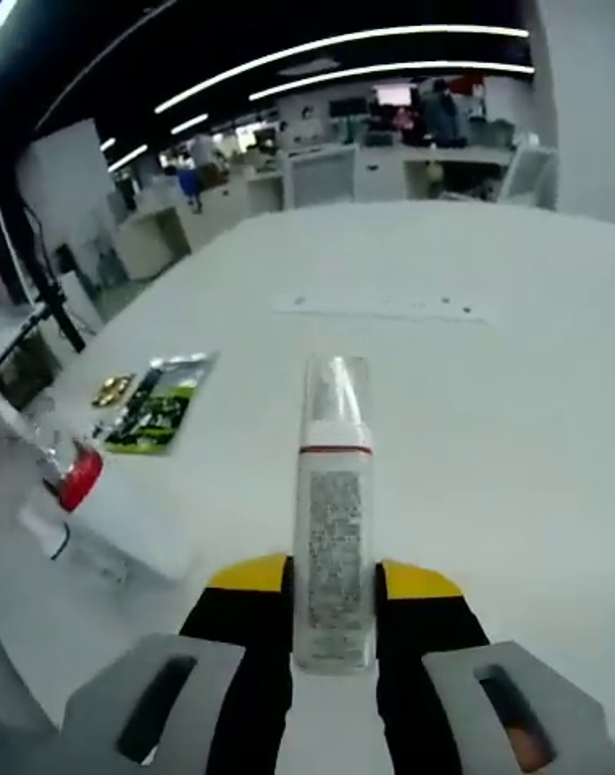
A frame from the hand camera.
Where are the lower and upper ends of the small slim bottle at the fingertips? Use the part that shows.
column 331, row 674 and column 338, row 357

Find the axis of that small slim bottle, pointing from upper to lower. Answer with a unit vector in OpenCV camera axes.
[-0.06, 0.88, -0.46]

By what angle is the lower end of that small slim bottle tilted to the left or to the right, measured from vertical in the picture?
To the left by 1°.

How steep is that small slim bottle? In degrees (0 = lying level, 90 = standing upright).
18°.

